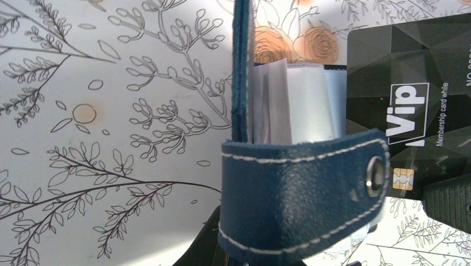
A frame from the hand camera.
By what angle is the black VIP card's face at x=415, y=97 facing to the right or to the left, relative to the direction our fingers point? To the left by 26 degrees
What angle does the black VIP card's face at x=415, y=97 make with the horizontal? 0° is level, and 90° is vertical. 47 degrees
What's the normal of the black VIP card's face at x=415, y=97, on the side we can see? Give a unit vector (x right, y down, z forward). x=-0.45, y=0.12, z=-0.89
